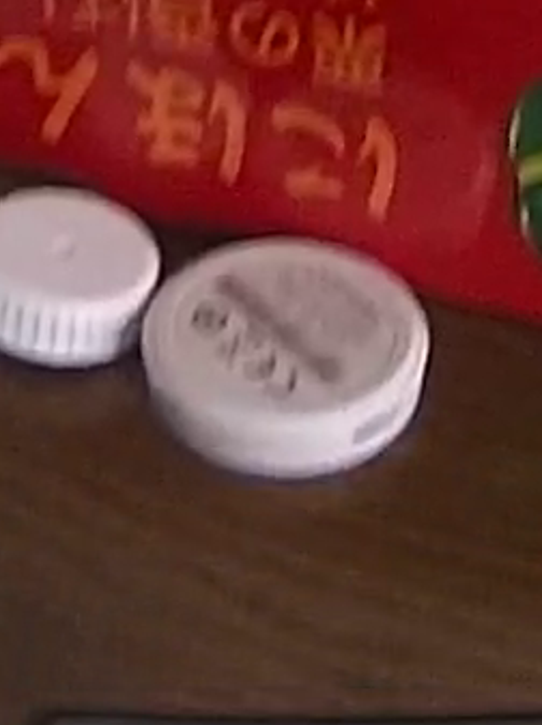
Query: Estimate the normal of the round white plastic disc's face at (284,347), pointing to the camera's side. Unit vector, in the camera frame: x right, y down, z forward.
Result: [0.01, -0.67, -0.74]
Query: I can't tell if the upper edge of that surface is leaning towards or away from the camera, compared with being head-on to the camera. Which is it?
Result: Away
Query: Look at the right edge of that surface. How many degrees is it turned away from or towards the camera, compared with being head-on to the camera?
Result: Away by 2°
